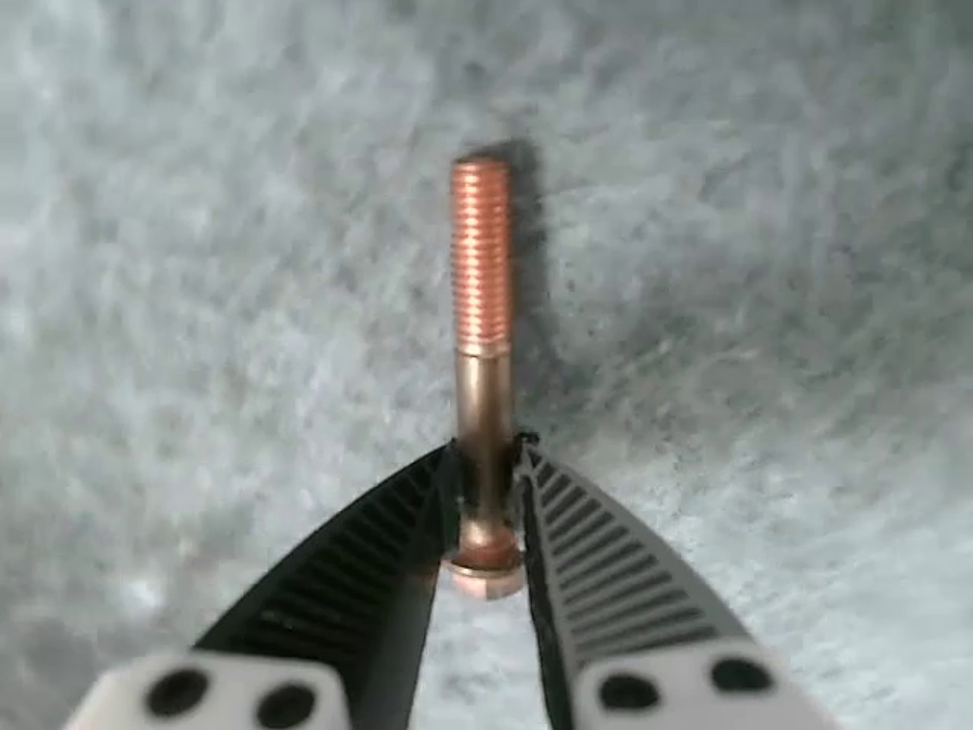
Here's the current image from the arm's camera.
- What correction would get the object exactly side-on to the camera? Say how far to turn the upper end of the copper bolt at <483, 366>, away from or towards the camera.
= turn it away from the camera by 23°
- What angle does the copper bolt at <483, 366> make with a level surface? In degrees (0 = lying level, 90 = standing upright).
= 11°
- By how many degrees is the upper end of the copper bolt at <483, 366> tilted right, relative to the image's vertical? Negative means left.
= -1
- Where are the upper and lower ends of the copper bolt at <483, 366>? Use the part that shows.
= <480, 157> and <486, 575>
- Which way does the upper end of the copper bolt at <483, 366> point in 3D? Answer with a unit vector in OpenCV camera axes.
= (-0.01, -0.93, -0.36)
